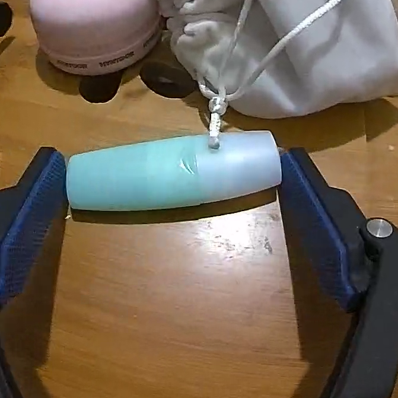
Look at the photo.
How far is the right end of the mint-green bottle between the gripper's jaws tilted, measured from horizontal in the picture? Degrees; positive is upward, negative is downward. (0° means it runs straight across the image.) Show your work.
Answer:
Ends: right (280, 157); left (65, 186)
Result: 8
